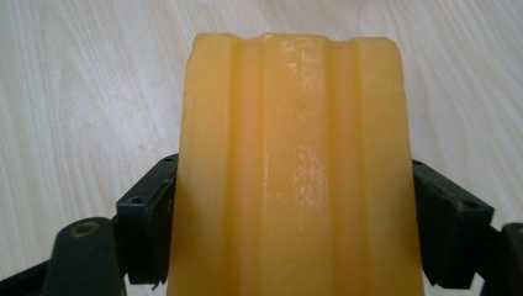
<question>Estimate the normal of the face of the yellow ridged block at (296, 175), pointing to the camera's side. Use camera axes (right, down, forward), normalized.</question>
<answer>[0.00, -0.20, -0.98]</answer>
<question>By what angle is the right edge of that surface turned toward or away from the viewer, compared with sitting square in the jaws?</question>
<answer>0°</answer>
